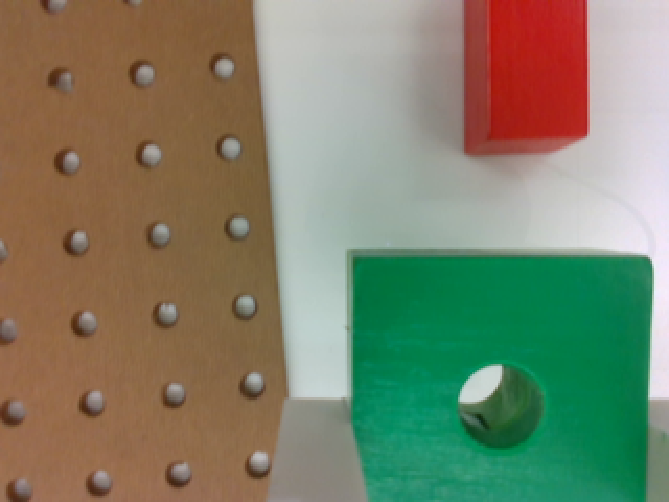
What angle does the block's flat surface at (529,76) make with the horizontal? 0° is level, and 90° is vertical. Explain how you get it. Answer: Normal (right, down, forward): x=0.01, y=0.04, z=-1.00
Up: x=0.04, y=0.02, z=-1.00
Result: 2°
